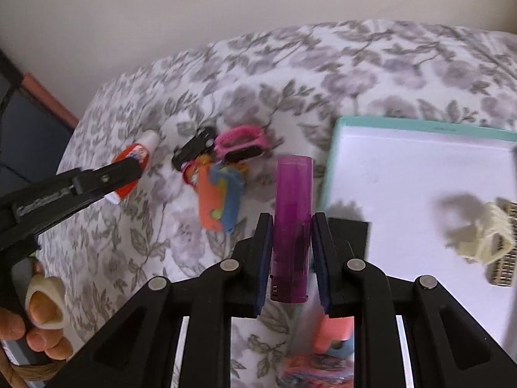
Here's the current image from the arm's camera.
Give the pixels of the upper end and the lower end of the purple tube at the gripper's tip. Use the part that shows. (297, 155) and (286, 302)
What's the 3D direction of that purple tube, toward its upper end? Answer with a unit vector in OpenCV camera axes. (0.10, -0.99, 0.10)
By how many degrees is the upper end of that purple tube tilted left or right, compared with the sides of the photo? 4° right
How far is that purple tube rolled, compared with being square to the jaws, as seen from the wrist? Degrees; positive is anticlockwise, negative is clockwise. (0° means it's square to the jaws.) -5
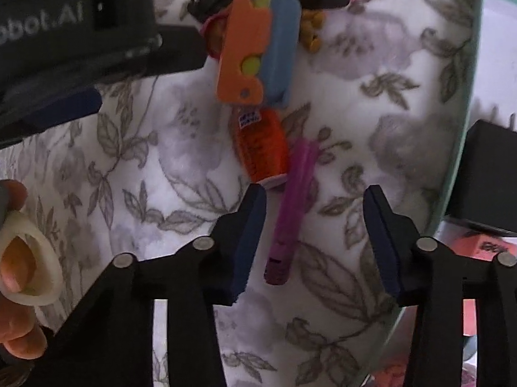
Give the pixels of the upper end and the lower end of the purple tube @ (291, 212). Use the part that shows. (309, 139) and (274, 285)
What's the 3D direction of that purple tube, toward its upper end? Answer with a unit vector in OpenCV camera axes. (0.25, -0.97, -0.01)
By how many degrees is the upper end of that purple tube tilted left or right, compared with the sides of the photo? 14° right
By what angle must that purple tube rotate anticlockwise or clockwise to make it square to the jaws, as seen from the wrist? turn it 15° anticlockwise
